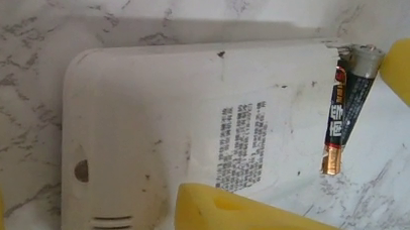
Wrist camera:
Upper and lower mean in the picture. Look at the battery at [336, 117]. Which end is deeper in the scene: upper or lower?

Lower

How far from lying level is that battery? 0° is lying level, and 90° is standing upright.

1 deg

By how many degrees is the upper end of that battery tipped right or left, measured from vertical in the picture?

Right by 6 deg

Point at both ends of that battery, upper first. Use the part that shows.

[342, 61] and [329, 174]

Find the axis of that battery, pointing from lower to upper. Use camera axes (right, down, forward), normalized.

(0.03, -0.94, -0.34)

